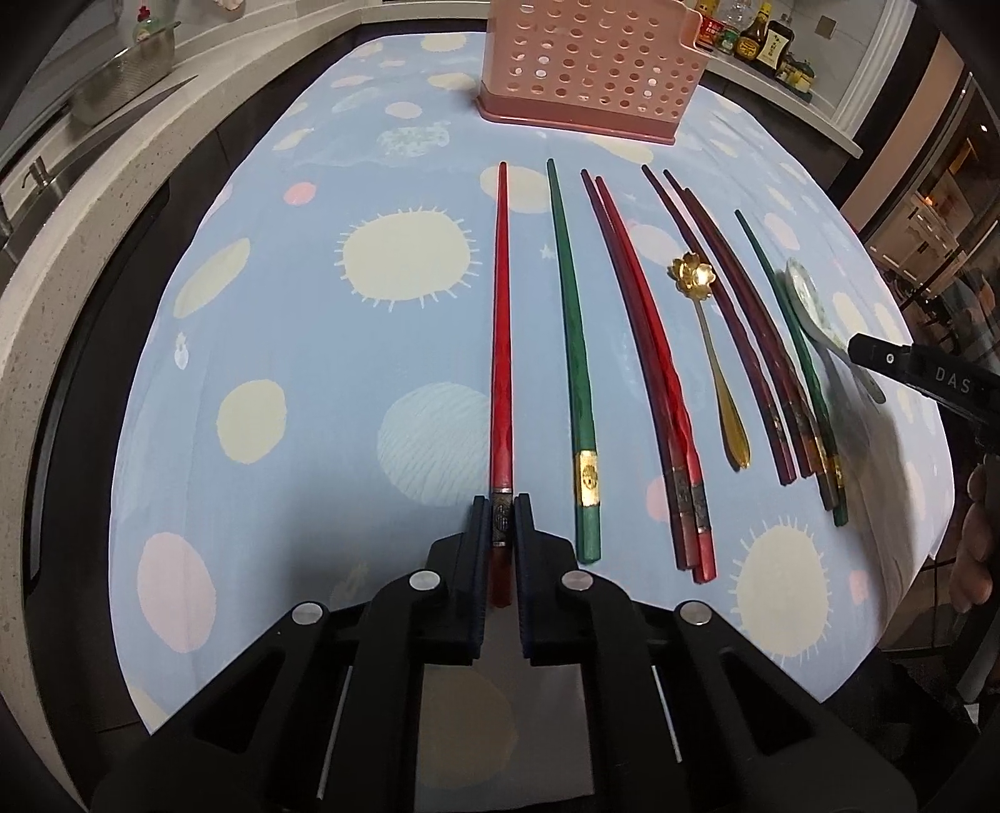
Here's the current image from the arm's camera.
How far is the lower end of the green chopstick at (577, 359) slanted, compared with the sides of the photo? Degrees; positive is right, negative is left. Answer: 6
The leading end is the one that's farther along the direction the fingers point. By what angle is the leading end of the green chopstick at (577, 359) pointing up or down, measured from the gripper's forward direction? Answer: up by 50°
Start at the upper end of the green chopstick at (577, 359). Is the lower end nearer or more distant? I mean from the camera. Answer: nearer
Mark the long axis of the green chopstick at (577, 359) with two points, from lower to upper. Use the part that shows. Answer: (589, 563) and (548, 158)
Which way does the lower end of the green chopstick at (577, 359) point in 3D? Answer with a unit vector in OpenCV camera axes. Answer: (-0.01, 0.91, -0.41)
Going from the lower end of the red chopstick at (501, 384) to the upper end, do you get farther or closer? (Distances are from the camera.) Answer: farther
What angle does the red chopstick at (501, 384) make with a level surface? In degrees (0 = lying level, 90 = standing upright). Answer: 1°
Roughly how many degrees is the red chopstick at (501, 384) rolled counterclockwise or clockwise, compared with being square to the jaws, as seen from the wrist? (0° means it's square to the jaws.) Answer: 0°
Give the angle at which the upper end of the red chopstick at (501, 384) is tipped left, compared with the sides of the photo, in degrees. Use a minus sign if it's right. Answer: 0
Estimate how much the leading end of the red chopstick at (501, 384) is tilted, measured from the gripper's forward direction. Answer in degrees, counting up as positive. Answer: 50
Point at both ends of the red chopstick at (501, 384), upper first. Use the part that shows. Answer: (502, 162) and (500, 606)
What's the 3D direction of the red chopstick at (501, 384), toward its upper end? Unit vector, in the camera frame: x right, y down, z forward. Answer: (0.01, -0.91, 0.42)
